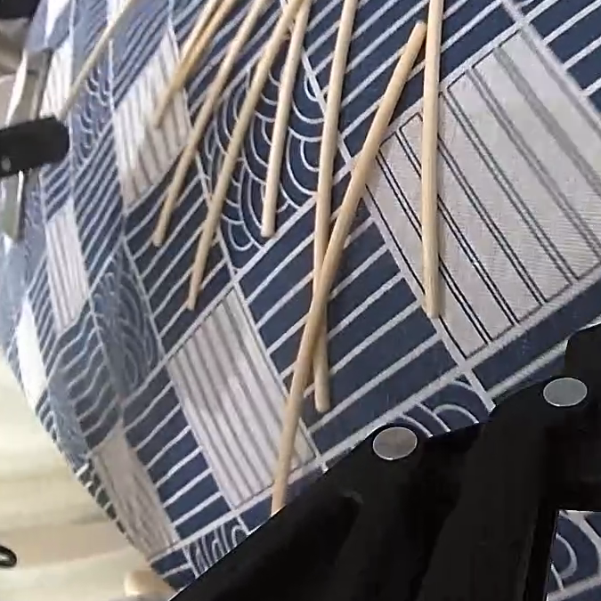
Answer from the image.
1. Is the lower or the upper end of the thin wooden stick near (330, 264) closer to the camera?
Upper.
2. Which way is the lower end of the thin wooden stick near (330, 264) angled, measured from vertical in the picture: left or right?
Left.
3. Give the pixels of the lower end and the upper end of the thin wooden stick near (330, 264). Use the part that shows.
(276, 514) and (425, 23)
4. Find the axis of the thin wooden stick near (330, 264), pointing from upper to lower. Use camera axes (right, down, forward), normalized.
(-0.29, 0.90, 0.33)
